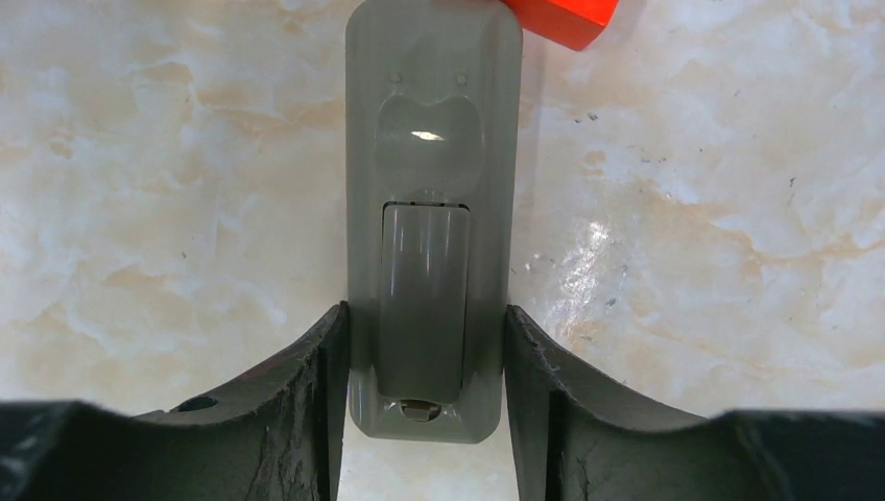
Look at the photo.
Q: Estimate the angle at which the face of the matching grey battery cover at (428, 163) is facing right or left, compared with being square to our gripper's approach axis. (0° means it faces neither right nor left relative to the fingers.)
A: 1 deg left
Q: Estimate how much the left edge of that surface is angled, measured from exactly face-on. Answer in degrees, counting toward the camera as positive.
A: -2
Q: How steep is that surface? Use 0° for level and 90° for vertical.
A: 3 deg
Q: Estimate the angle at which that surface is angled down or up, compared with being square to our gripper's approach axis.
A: 42 deg up
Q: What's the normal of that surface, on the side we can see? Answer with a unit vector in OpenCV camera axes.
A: [-0.01, 0.12, -0.99]
